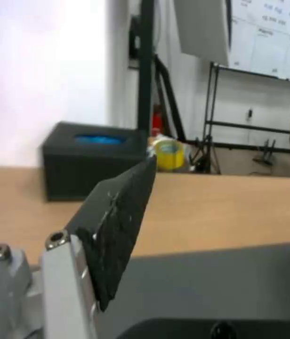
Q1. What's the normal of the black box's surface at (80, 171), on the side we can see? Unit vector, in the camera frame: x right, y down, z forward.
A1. (0.02, 0.47, -0.88)

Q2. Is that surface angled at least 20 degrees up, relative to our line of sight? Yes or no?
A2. No.

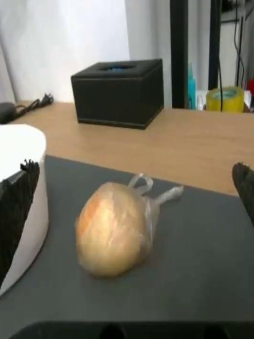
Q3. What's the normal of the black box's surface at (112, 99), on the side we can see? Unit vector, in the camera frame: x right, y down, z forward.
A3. (-0.46, 0.49, -0.74)

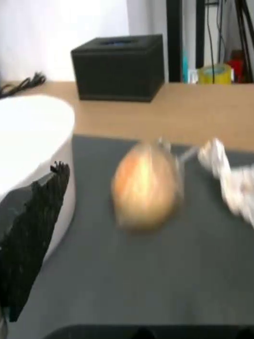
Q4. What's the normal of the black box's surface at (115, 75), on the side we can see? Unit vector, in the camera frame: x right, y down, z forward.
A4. (-0.39, 0.52, -0.76)

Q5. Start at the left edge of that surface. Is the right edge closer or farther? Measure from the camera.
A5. Closer.

